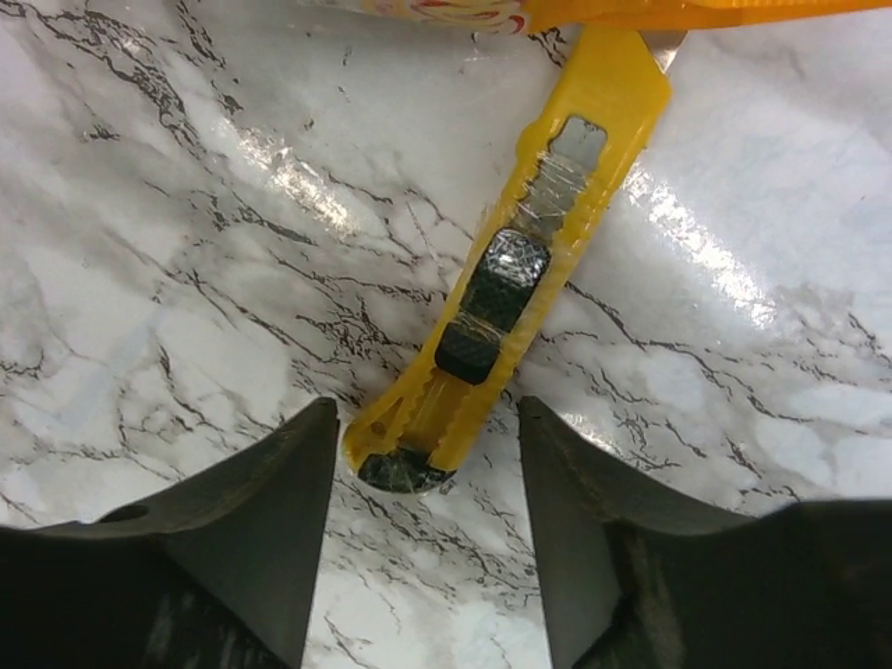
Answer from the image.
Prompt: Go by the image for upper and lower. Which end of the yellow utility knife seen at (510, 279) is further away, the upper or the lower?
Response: Lower

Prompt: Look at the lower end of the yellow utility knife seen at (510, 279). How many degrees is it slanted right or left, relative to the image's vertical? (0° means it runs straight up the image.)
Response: 28 degrees left

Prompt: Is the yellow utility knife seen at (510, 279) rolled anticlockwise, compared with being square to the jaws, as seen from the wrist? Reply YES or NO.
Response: NO

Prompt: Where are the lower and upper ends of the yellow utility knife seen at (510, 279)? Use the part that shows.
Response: (392, 497) and (643, 32)

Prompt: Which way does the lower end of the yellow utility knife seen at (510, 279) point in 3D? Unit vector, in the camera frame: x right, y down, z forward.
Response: [-0.42, 0.83, 0.37]

